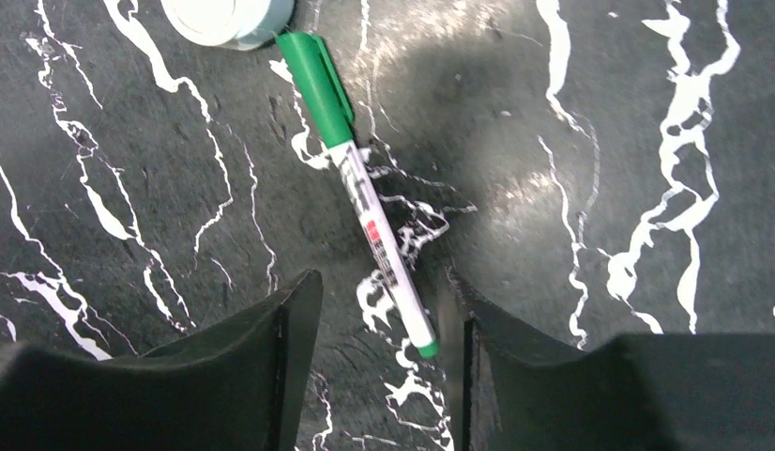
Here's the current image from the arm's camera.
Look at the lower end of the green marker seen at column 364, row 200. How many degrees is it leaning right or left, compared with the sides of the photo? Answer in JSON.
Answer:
{"direction": "right", "degrees": 22}
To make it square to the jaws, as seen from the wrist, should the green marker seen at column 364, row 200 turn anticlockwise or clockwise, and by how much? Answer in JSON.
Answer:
{"turn": "clockwise", "degrees": 23}
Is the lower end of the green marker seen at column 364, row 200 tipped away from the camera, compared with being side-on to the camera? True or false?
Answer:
True.
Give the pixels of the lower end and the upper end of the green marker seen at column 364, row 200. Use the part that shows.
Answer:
column 428, row 358 and column 296, row 29
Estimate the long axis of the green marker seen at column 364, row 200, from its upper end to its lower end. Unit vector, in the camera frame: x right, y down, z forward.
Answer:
x=0.35, y=0.89, z=0.30
